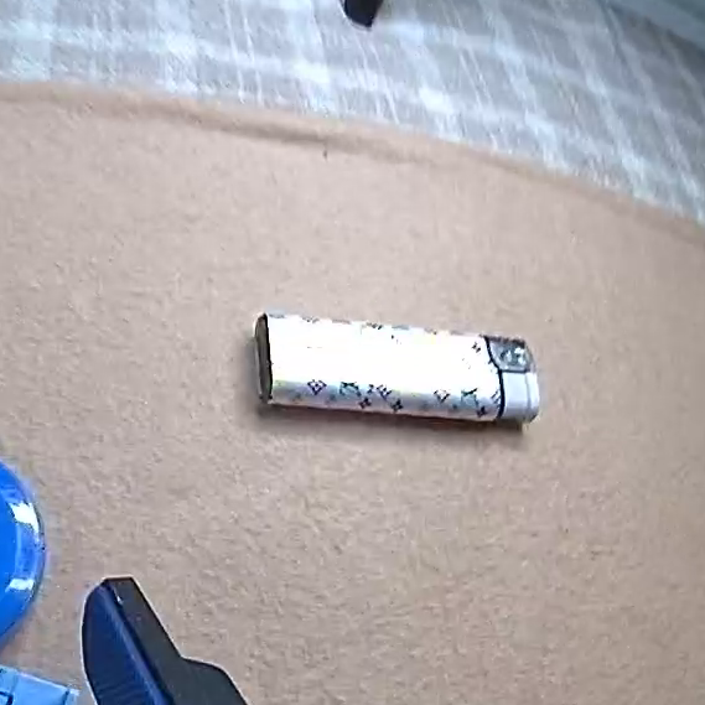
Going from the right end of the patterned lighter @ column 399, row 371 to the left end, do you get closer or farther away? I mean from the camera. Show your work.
Ends: left column 254, row 357; right column 541, row 387
Axis, right to left (right, down, forward): x=-0.93, y=-0.08, z=-0.35
Result: closer
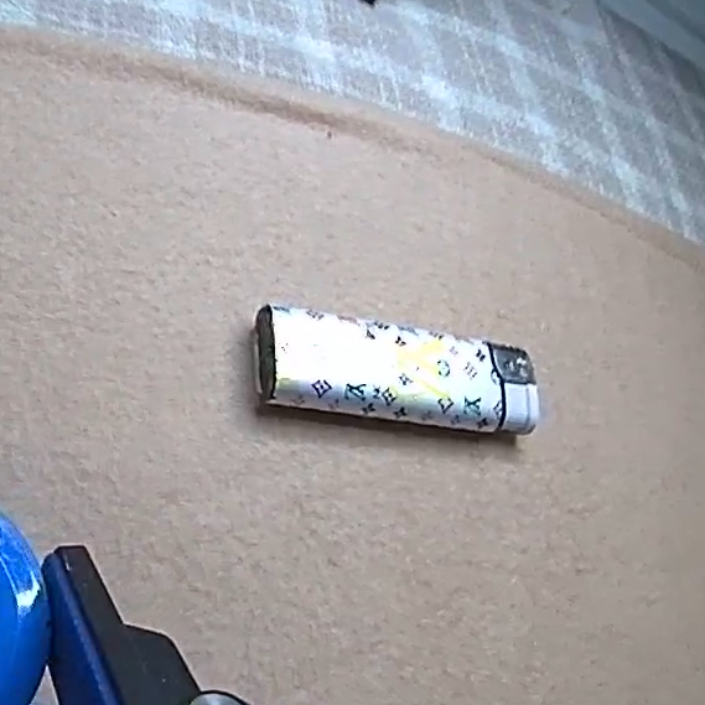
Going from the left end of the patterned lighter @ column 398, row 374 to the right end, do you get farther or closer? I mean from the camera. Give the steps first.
Ends: right column 542, row 397; left column 251, row 352
Axis, left to right (right, down, forward): x=0.88, y=0.13, z=0.46
Result: farther
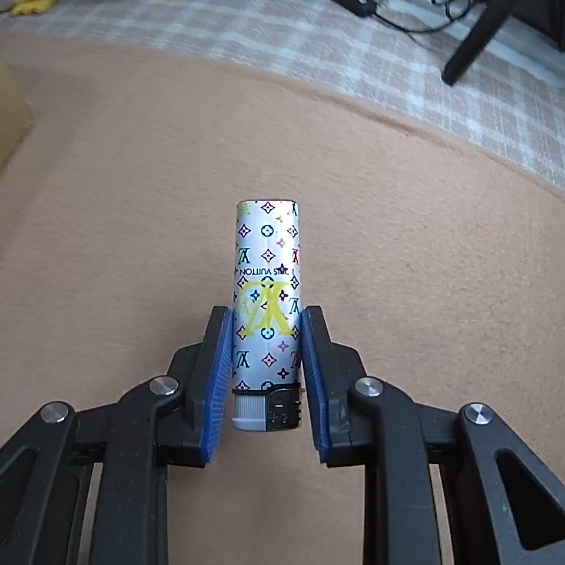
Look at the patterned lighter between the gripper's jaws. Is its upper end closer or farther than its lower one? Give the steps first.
Ends: upper column 269, row 199; lower column 266, row 432
Axis, lower to upper (right, down, forward): x=0.00, y=-0.98, z=0.22
Result: farther
